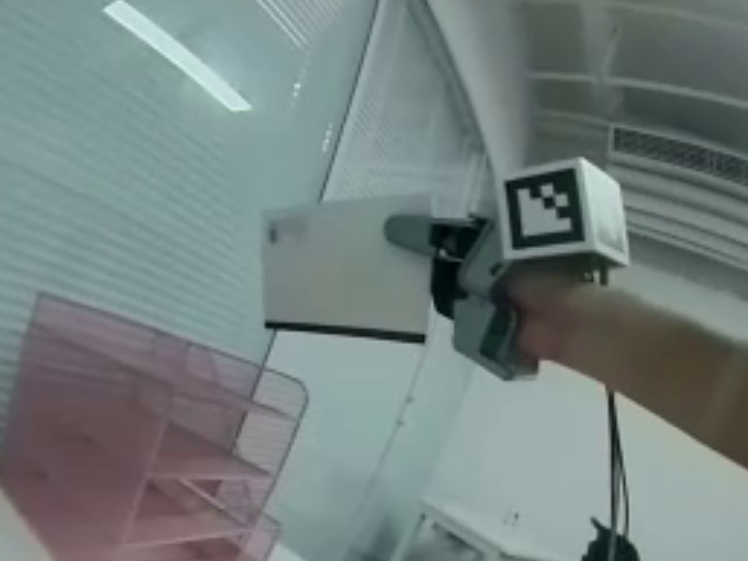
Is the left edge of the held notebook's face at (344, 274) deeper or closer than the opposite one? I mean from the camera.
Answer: deeper
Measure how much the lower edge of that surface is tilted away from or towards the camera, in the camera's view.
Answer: towards by 8 deg
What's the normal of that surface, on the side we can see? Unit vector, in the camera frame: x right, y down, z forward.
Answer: [-0.42, -0.11, -0.90]
